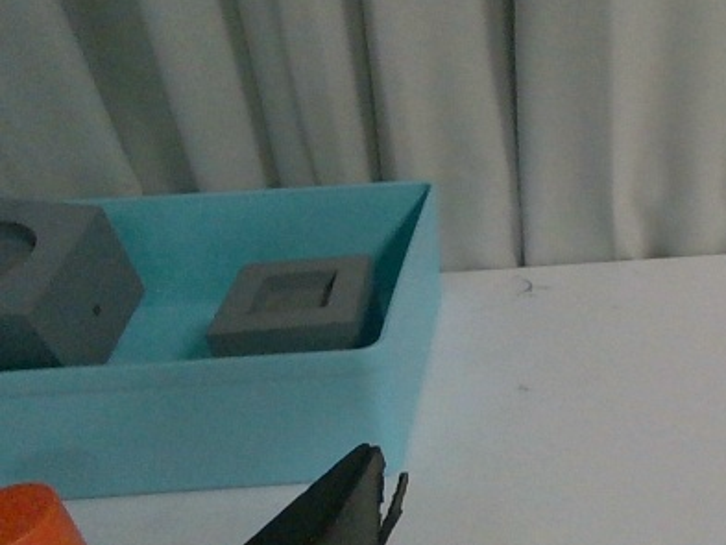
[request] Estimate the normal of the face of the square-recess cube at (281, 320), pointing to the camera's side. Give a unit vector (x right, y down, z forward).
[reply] (-0.15, -0.86, -0.49)
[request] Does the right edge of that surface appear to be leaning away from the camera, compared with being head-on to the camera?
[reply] No
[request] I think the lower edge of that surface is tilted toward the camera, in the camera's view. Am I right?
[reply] Yes
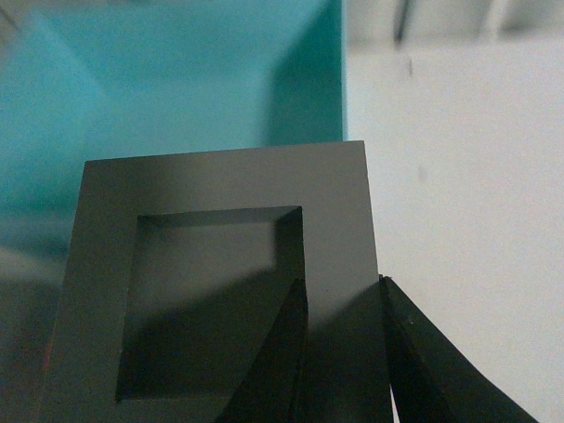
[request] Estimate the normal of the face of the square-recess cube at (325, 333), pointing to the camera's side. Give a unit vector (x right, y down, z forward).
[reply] (-0.16, -0.35, -0.92)
